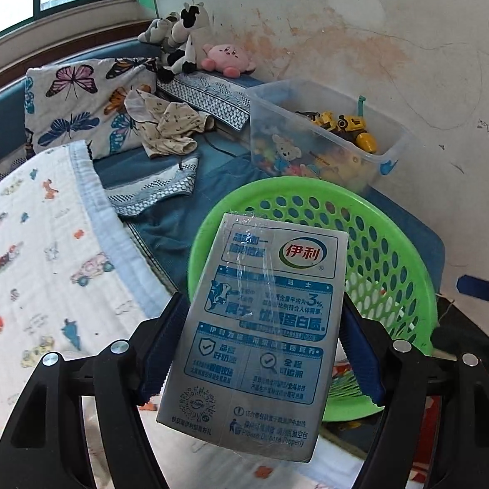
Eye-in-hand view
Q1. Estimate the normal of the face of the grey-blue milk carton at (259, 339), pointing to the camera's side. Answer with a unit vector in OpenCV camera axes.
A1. x=-0.09, y=-0.54, z=-0.83

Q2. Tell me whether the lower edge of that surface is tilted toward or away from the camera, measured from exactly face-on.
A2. toward the camera

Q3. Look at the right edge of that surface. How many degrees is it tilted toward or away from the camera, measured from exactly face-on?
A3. 3° toward the camera

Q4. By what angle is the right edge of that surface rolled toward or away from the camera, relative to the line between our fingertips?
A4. 3° toward the camera

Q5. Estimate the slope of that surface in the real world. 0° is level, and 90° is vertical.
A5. 9°

